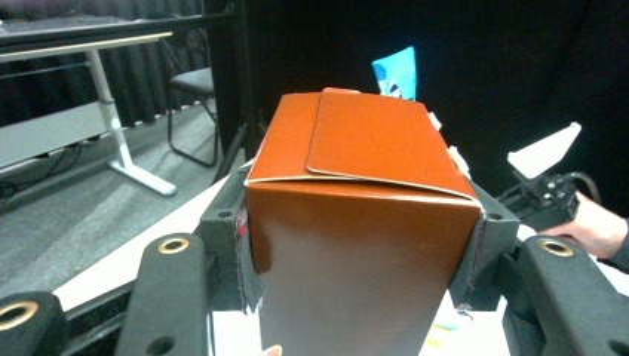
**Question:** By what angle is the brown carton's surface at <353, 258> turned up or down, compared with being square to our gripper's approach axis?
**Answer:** down by 12°

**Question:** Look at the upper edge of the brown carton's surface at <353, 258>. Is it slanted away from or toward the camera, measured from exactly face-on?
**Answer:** toward

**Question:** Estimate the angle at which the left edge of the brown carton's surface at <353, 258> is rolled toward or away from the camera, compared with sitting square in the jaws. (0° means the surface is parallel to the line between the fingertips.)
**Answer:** away by 2°

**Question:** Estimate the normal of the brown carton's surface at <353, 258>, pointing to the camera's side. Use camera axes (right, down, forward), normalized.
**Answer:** x=-0.04, y=0.49, z=-0.87

